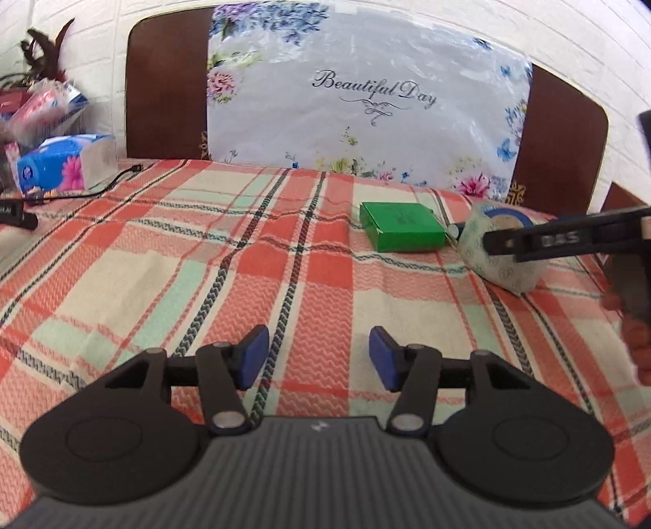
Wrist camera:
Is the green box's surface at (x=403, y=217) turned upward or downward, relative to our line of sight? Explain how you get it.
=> Normal (right, down, forward): [0.06, -0.81, -0.59]
Result: up
